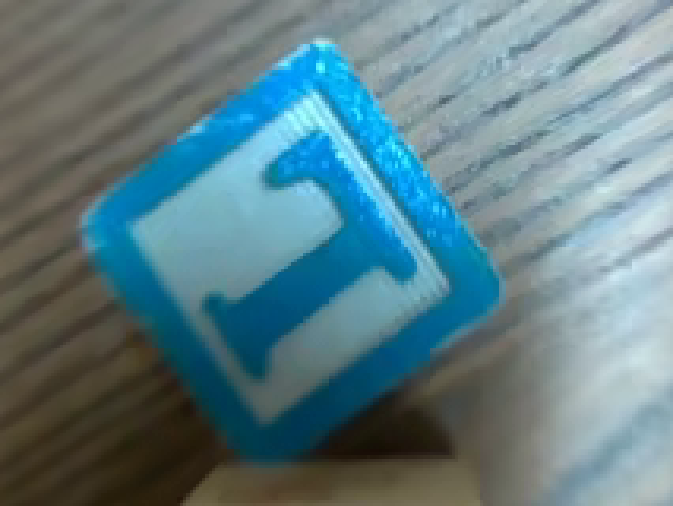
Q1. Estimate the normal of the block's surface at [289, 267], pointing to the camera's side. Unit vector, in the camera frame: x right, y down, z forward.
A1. (-0.04, -0.03, -1.00)

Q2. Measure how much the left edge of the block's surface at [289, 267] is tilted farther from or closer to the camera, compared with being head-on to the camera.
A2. Farther from the camera by 5 degrees

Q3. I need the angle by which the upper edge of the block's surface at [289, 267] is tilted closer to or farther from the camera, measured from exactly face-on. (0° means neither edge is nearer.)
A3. Farther from the camera by 1 degree

